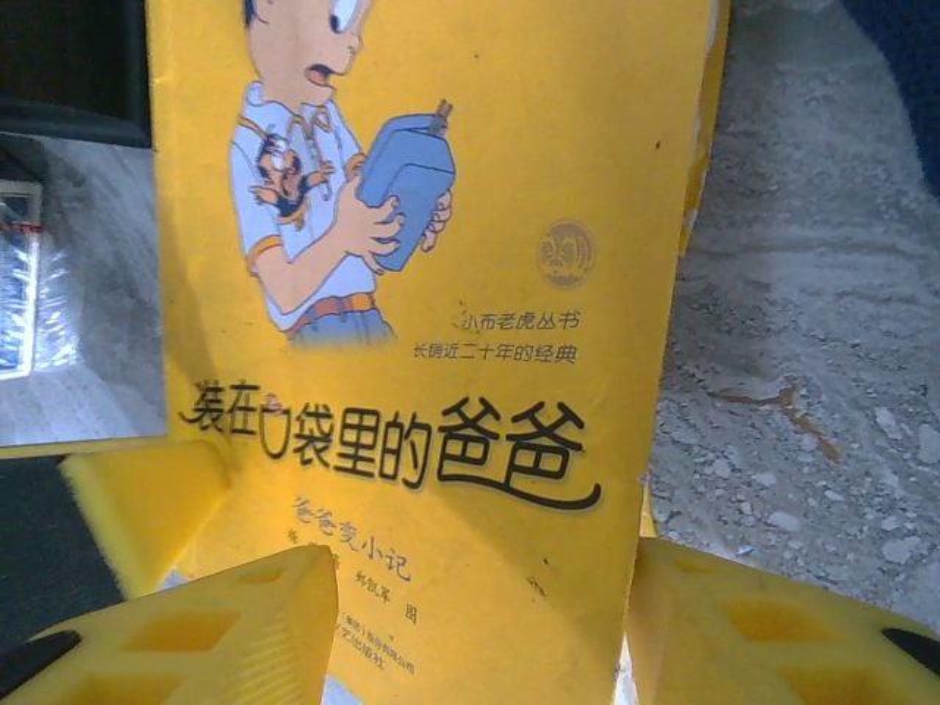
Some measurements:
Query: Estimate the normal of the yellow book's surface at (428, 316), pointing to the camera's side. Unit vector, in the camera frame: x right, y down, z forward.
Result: [-0.57, 0.10, -0.81]
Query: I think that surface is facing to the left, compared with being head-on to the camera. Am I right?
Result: Yes
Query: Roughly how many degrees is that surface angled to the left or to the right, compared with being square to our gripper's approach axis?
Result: To the left by 36°
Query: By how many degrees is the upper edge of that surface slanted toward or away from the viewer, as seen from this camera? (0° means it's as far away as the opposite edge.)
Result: Toward the viewer by 4°
